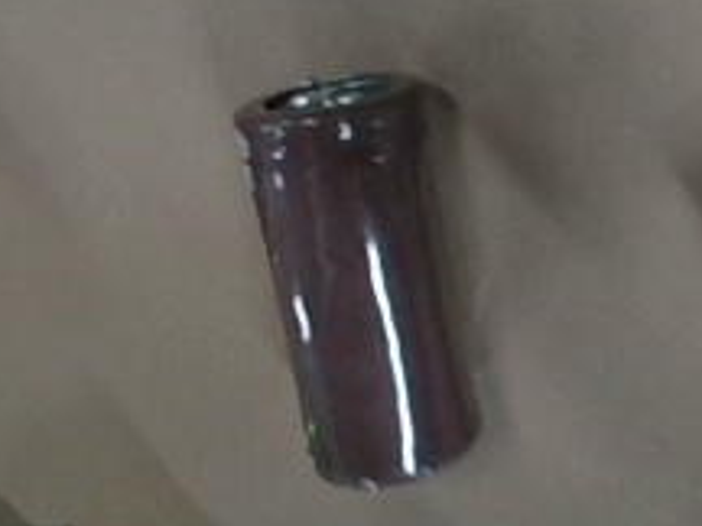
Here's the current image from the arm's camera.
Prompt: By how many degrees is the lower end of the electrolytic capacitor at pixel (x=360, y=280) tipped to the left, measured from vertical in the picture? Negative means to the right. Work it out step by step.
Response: Ends: lower (x=395, y=485); upper (x=326, y=80)
Result: -10

